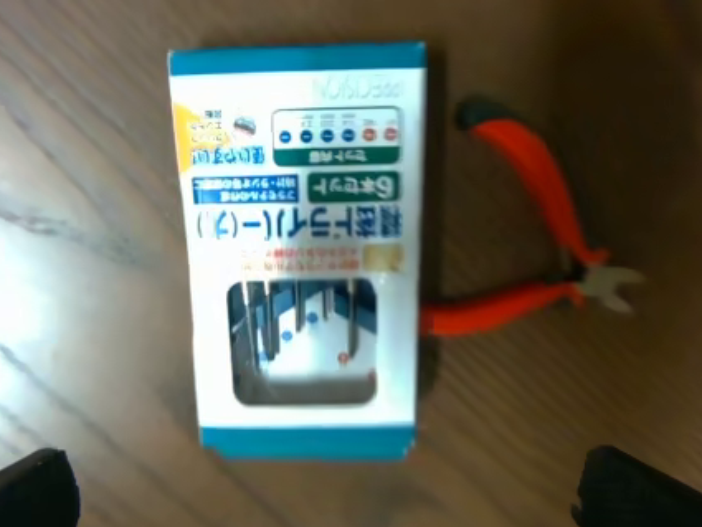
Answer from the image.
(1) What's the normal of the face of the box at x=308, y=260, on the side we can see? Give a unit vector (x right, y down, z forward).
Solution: (0.08, 0.23, -0.97)
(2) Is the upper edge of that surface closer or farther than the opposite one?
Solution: Closer
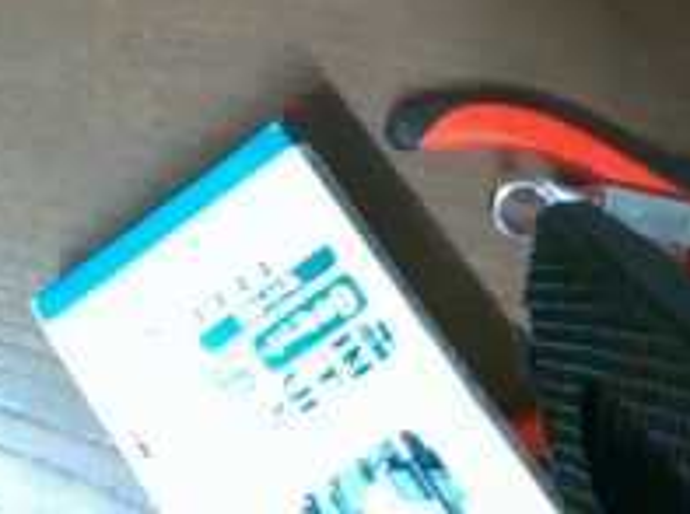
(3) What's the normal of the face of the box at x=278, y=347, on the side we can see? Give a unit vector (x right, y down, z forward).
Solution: (-0.03, 0.05, -1.00)
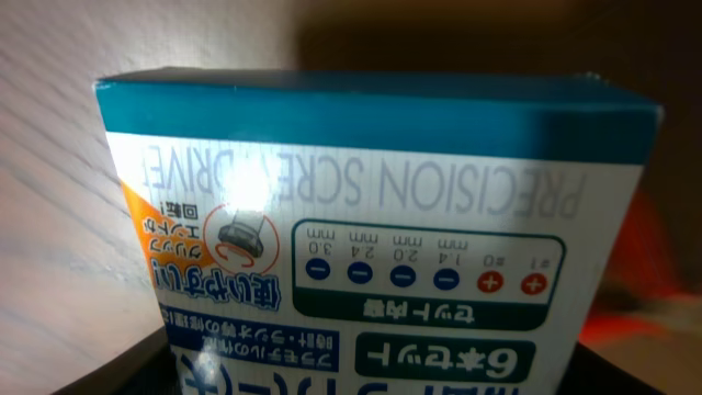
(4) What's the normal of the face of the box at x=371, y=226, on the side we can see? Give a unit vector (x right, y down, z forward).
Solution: (-0.10, 0.35, -0.93)
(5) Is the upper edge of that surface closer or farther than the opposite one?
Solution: Closer
